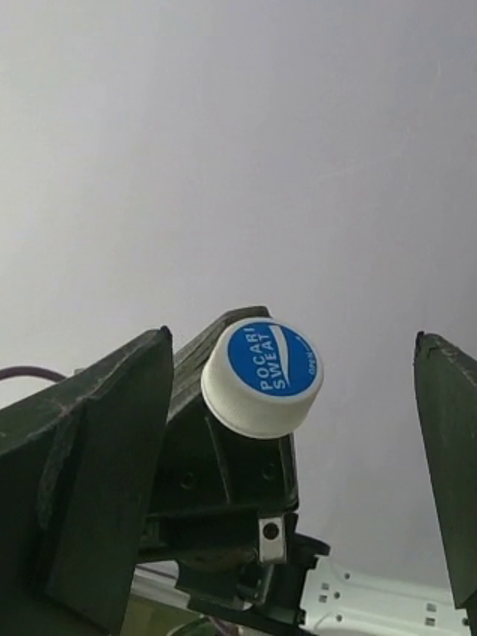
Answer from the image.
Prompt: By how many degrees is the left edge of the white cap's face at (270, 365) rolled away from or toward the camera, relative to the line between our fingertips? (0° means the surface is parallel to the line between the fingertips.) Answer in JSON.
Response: {"direction": "toward", "degrees": 15}

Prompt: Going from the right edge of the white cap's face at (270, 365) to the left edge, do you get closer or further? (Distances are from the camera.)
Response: closer

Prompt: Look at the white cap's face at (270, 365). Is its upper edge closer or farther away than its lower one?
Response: farther away

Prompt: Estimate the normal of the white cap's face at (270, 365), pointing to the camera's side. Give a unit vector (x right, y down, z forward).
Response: [0.19, -0.66, -0.73]

